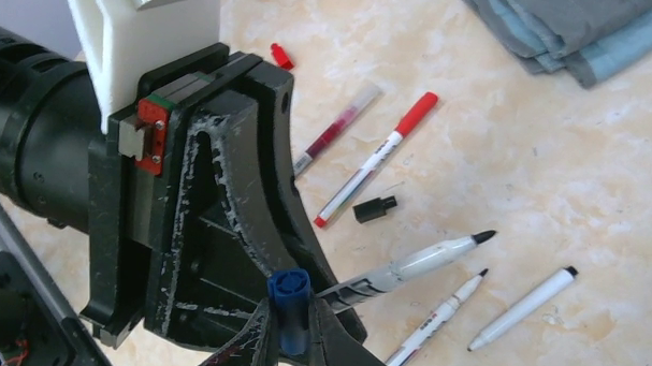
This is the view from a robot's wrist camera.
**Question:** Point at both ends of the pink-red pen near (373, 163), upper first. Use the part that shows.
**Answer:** (435, 95) and (317, 225)

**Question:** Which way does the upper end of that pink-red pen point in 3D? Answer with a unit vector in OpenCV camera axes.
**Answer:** [0.67, -0.74, 0.07]

